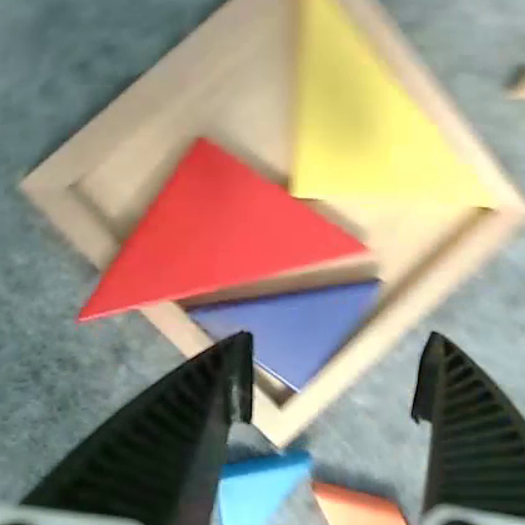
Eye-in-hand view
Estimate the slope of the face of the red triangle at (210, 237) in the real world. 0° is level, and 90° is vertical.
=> 8 degrees.
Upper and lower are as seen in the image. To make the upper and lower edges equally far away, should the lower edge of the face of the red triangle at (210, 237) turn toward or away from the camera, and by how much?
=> 0 degrees.
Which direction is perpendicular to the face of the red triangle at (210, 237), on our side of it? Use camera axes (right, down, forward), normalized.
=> (0.19, 0.04, -0.98)
